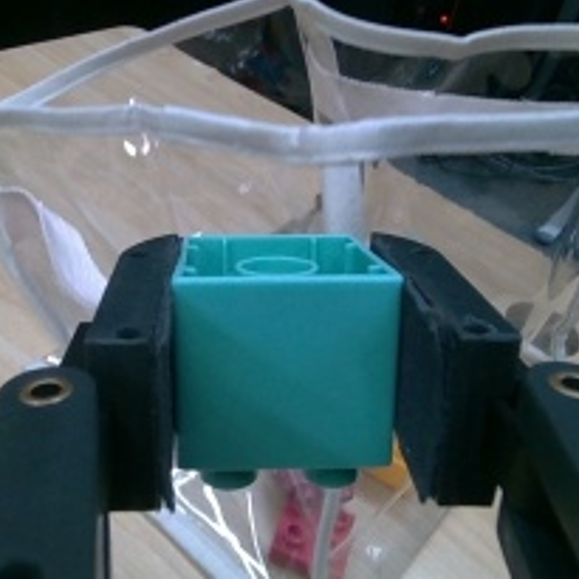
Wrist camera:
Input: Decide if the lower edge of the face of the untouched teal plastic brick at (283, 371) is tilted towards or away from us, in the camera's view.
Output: Away
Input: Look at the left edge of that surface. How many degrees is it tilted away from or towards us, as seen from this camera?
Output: 5 deg towards
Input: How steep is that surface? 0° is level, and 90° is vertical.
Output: 61 deg
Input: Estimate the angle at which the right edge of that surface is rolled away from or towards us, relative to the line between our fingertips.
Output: 1 deg towards
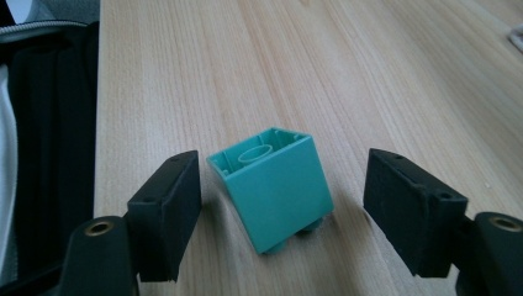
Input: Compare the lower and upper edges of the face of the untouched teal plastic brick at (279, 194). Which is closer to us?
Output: Upper
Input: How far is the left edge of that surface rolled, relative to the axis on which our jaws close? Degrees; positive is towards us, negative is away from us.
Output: 18
